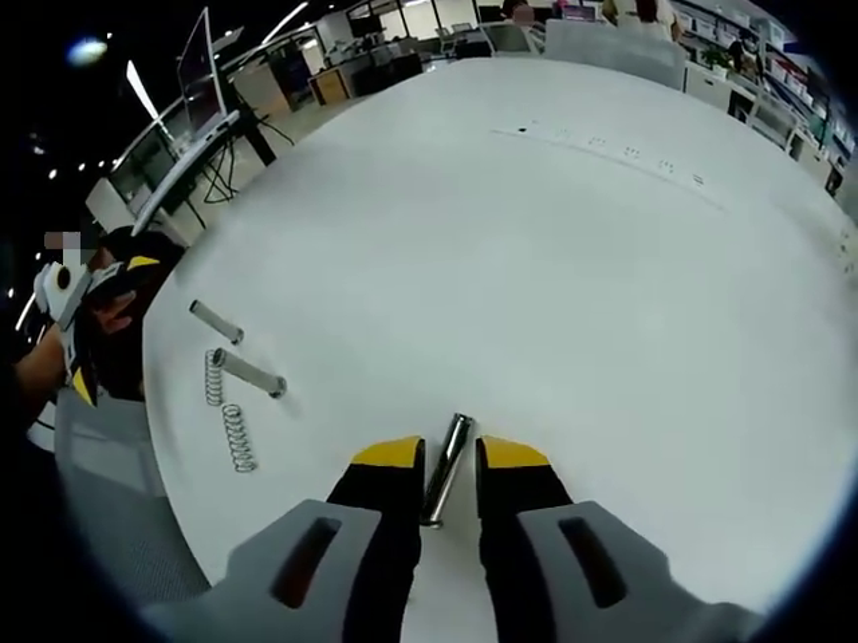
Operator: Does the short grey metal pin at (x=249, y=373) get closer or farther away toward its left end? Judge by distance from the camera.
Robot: closer
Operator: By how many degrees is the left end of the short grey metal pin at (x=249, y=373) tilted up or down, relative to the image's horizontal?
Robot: 27° up
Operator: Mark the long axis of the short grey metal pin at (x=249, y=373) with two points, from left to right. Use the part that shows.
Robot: (x=214, y=354) and (x=285, y=390)
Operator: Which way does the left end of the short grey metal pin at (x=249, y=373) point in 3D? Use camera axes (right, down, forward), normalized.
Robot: [-0.26, -0.46, -0.85]
